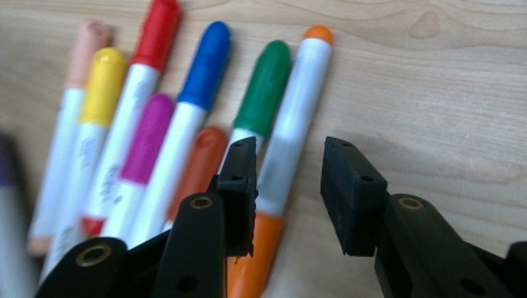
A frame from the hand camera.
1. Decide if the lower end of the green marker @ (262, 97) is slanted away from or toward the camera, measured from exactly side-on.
toward
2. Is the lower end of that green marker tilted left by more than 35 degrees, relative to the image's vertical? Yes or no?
no
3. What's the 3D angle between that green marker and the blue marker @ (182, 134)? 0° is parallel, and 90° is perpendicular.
2 degrees
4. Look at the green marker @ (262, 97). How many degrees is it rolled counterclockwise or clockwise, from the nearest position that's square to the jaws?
clockwise by 22 degrees
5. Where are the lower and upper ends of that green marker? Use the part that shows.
(243, 149) and (283, 41)
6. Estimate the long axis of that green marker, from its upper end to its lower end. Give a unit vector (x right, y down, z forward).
[-0.34, 0.93, -0.15]
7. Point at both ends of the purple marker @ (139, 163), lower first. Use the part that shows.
(114, 239) and (163, 94)
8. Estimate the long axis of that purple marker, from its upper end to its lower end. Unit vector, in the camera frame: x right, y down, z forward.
[-0.27, 0.95, -0.13]
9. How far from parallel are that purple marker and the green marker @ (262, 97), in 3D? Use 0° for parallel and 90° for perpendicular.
4 degrees
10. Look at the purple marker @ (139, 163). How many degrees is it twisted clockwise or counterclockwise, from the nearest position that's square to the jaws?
clockwise by 17 degrees
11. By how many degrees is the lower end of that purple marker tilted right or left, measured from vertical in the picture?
left by 19 degrees
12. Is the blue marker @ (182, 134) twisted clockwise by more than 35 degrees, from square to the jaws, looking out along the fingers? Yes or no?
no
